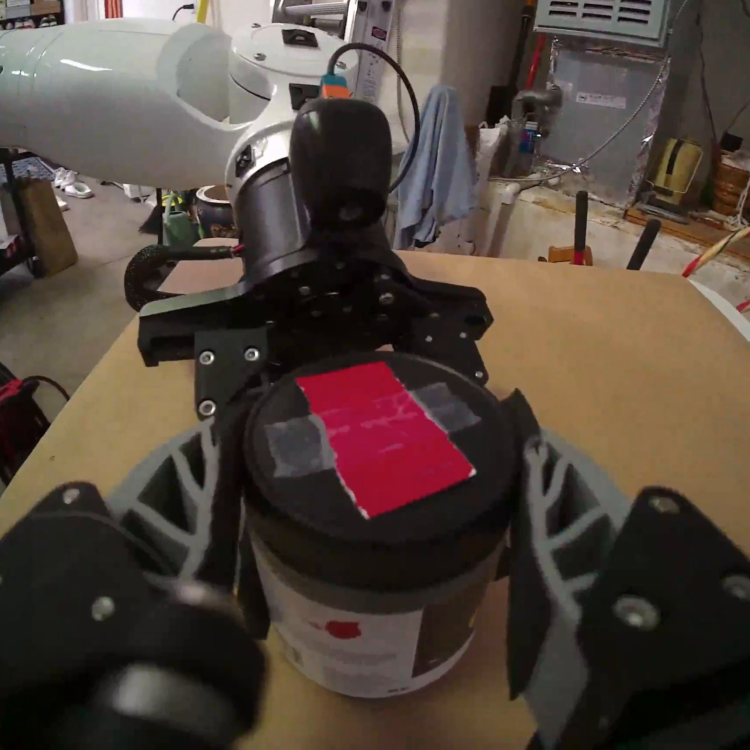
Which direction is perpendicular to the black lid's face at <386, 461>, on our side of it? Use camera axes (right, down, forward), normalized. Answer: x=0.03, y=-0.79, z=-0.62
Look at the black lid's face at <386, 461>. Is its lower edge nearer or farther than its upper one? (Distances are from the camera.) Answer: Nearer.
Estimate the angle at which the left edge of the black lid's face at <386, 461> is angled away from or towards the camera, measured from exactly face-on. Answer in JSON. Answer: {"direction": "towards", "degrees": 3}
